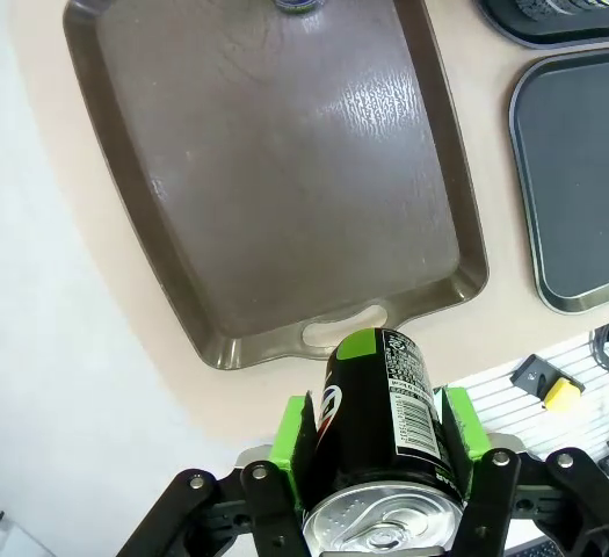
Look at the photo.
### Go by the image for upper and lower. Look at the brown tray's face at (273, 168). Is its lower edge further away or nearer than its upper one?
further away

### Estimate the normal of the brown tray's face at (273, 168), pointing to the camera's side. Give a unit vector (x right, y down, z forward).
[-0.05, 0.42, -0.91]

